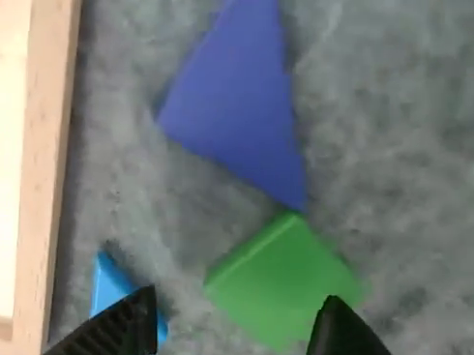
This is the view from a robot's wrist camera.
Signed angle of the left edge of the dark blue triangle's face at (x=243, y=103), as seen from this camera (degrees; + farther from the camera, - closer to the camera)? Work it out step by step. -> Normal (right, down, forward): (0.13, 0.31, -0.94)
Result: -9
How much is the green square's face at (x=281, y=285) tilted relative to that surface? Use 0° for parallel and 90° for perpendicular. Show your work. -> Normal (right, down, forward): (0.12, 0.29, -0.95)
Other normal: (0.13, 0.31, -0.94)
Result: 1 degree
